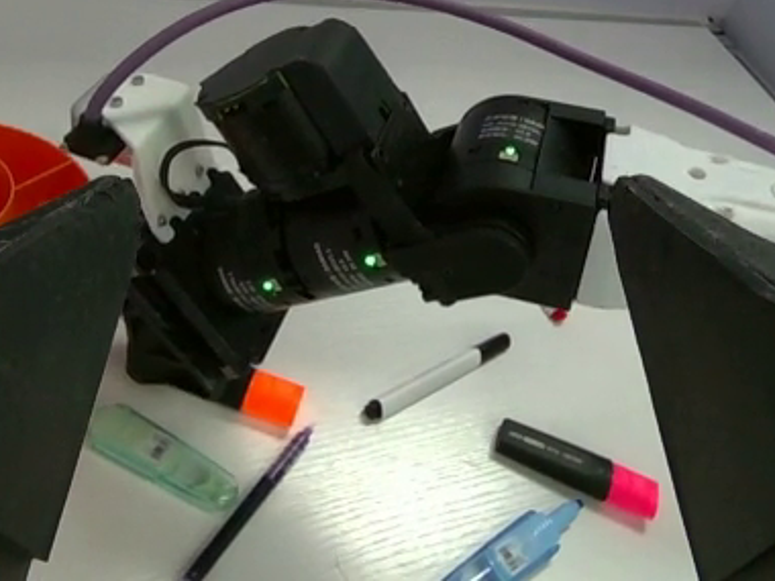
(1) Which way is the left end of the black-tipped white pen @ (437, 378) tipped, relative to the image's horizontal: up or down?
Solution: down
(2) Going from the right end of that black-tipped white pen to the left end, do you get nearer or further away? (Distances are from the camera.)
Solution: nearer
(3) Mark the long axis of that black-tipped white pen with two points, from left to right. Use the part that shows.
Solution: (363, 418) and (509, 338)
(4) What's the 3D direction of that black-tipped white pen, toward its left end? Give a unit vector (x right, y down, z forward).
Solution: (-0.79, 0.33, -0.52)
